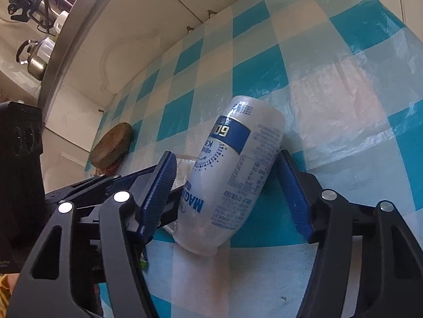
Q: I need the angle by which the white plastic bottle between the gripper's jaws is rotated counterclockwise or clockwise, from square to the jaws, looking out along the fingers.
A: CW by 28°
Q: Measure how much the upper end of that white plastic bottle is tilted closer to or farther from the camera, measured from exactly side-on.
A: closer by 6°
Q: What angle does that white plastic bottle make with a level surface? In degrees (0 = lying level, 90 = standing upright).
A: 3°
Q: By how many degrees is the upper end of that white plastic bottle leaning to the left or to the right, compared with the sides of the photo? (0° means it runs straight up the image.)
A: right by 26°
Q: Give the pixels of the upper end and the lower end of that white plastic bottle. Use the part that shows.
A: (262, 101) and (189, 251)
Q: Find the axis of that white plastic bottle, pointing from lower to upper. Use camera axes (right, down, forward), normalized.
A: (0.43, -0.90, -0.04)
